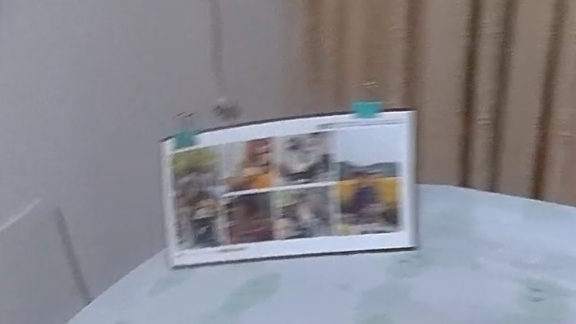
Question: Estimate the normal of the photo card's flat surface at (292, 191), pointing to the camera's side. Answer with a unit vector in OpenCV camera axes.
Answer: (-0.29, -0.02, -0.96)

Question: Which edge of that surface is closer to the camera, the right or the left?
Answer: right

